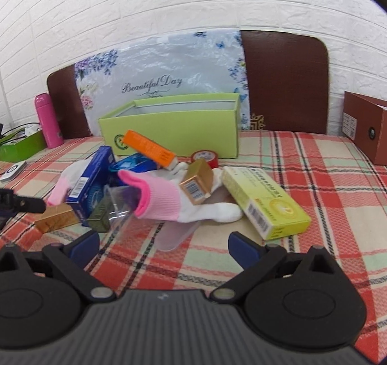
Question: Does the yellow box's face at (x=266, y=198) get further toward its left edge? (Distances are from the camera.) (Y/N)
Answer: N

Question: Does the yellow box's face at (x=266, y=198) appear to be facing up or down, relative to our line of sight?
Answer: Up.

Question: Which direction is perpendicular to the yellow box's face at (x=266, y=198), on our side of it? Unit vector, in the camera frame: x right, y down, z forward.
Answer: [0.17, -0.85, -0.50]

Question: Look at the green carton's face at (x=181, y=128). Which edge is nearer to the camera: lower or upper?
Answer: Upper.

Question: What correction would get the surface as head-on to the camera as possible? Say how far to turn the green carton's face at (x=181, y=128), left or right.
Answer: Turn it 18° right.

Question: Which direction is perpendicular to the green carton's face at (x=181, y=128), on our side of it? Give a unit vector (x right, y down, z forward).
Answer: [-0.25, 0.58, -0.77]

